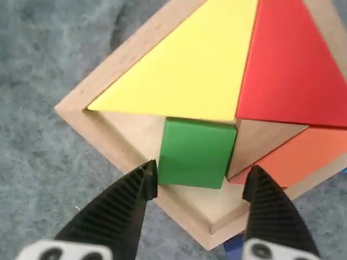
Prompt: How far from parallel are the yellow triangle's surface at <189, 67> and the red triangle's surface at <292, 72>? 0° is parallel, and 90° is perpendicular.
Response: 1°

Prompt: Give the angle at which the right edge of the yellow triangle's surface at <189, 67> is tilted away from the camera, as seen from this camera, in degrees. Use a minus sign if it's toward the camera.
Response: 6

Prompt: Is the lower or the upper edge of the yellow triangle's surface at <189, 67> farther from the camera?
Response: the lower edge

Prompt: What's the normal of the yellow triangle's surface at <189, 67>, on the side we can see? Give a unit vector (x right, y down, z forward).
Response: [0.04, 0.40, -0.92]

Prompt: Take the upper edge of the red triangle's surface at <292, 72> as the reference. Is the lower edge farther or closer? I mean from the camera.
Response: farther

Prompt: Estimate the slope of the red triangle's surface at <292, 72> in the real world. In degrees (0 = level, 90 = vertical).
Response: 2°

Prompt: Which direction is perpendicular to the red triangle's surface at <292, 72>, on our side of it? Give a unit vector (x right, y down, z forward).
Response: [0.05, 0.41, -0.91]

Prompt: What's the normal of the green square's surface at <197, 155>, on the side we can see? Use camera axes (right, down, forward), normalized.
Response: [0.06, 0.41, -0.91]

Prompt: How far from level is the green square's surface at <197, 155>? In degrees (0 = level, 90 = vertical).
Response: 1°

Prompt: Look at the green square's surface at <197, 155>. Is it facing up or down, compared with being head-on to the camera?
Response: down

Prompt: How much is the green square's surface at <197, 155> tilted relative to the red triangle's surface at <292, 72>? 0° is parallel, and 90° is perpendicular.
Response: 1°

